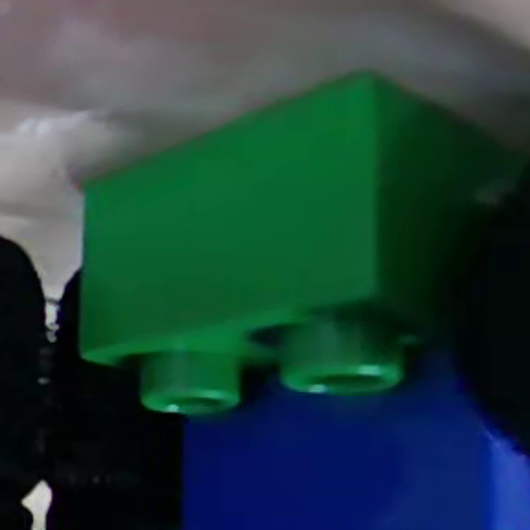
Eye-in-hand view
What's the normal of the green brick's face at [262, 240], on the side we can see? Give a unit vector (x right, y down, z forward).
(-0.53, -0.19, -0.82)
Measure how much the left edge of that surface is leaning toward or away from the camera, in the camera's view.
33 degrees away from the camera.
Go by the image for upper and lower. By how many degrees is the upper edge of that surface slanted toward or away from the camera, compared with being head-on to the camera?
14 degrees away from the camera.
